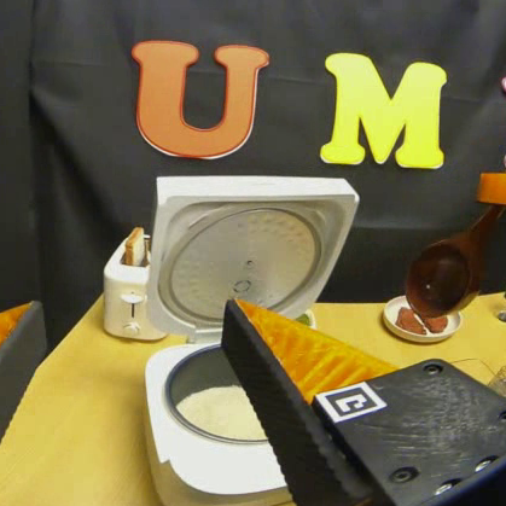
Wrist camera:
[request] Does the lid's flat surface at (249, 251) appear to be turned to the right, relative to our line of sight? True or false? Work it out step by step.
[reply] Normal (right, down, forward): x=0.32, y=0.61, z=-0.72
Result: true
